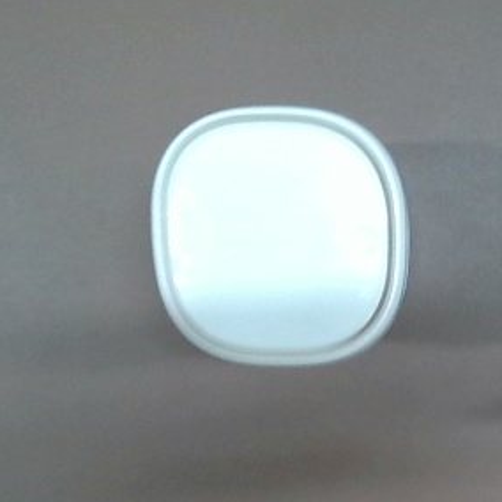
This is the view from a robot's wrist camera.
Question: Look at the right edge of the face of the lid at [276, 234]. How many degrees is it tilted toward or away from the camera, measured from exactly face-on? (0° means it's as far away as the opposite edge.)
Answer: 12° toward the camera

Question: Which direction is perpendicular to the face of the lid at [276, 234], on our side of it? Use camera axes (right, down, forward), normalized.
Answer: [-0.24, 0.02, -0.97]

